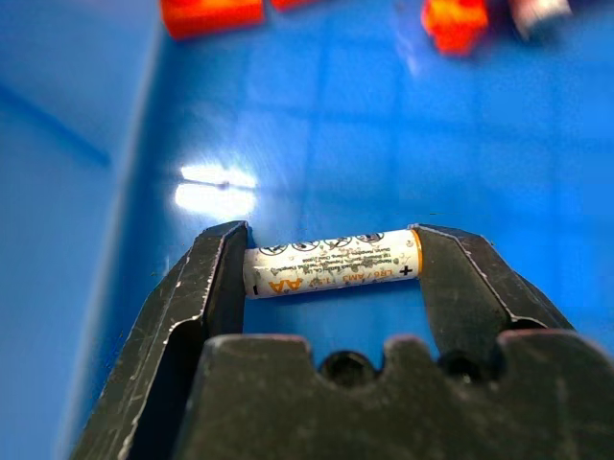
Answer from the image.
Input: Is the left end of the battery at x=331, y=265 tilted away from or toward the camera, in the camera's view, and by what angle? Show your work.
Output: Ends: left x=243, y=275; right x=421, y=253
Axis, right to left (right, down, forward): (-0.99, 0.12, -0.07)
Result: 8 degrees toward
